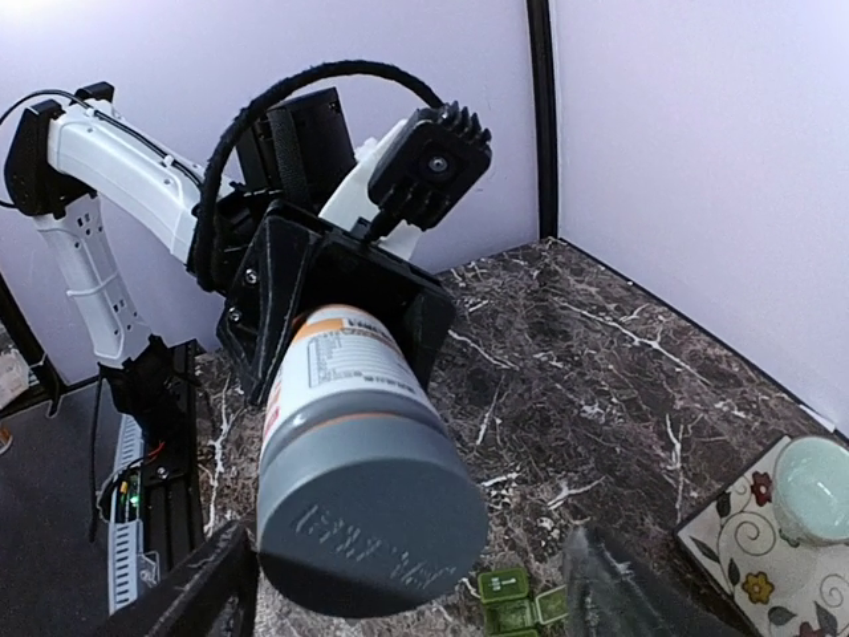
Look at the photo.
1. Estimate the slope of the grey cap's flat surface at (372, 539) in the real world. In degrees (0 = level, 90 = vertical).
72°
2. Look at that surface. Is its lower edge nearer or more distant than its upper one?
More distant
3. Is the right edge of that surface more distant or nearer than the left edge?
More distant
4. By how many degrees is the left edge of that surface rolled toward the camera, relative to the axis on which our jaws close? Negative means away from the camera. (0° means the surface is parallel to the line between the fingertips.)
12
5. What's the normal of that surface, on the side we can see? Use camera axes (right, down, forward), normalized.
(0.23, 0.26, -0.94)
